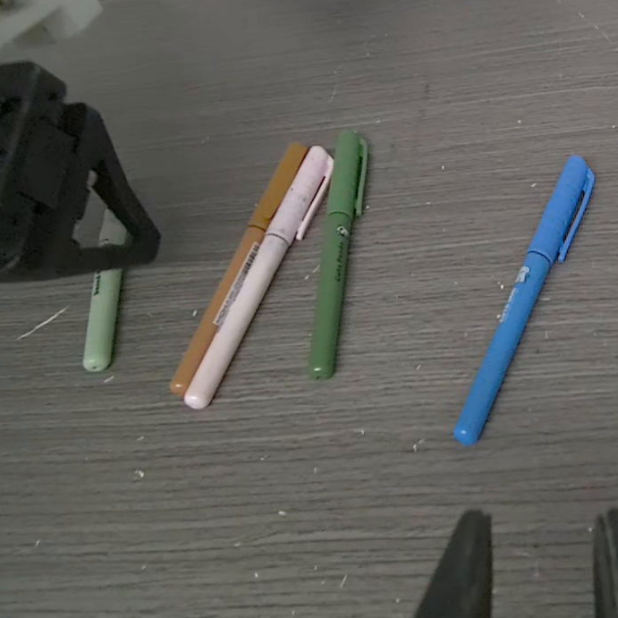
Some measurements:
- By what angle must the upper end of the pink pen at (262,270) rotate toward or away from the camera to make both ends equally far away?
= turn it toward the camera by 23°
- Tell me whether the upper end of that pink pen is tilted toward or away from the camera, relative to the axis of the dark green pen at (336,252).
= toward
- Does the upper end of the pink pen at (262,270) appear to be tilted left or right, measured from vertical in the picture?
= right
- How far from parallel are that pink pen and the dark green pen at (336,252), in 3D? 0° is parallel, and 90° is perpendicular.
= 17°
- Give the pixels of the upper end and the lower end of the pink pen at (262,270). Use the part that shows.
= (328,151) and (188,406)
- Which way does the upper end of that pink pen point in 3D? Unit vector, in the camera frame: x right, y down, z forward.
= x=0.38, y=-0.85, z=0.36
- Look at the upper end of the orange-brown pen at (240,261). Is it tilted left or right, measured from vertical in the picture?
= right
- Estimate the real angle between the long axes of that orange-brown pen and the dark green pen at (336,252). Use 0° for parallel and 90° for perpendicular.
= 14°
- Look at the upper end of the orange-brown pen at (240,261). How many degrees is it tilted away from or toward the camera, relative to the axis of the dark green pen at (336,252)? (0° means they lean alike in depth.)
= toward by 9°
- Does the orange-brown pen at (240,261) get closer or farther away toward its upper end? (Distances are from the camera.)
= farther away
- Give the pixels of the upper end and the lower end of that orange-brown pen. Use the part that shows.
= (299,143) and (173,393)
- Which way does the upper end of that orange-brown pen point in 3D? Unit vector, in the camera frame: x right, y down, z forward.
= x=0.33, y=-0.87, z=0.38
